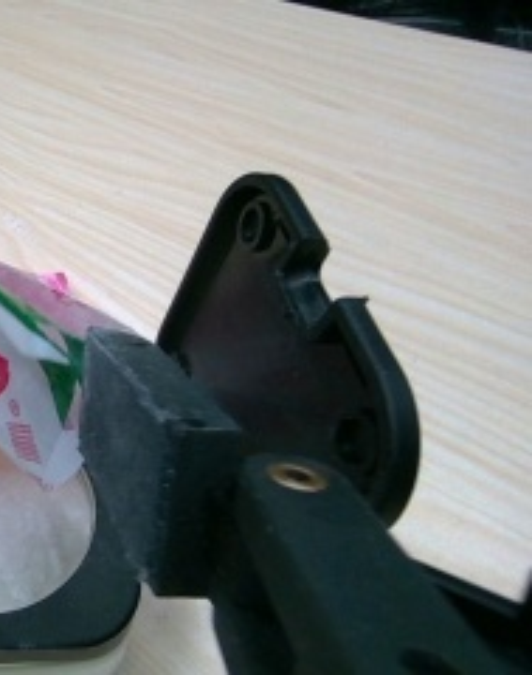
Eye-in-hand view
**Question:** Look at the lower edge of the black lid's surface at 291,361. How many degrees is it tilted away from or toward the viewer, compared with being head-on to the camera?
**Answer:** 1° away

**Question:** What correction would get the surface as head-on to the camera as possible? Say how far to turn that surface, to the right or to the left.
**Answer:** turn it 62° right

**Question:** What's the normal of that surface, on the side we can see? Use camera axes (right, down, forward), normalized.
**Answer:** x=-0.89, y=0.00, z=-0.45

